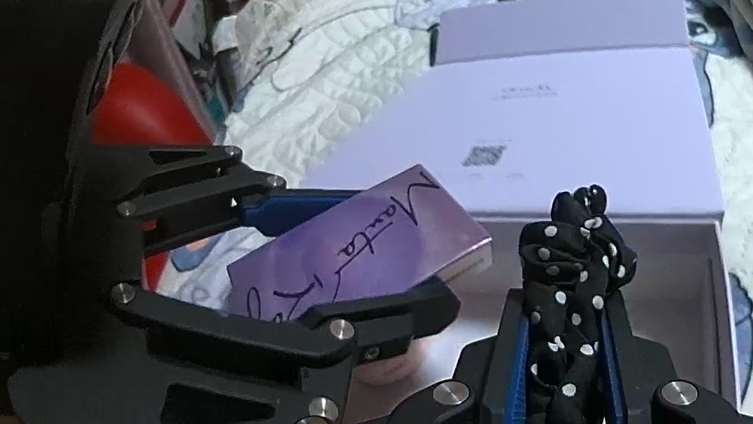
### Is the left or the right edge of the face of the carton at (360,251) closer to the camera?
right

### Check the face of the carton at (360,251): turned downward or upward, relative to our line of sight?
up

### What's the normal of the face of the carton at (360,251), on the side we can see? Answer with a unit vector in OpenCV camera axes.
[-0.23, -0.66, -0.71]

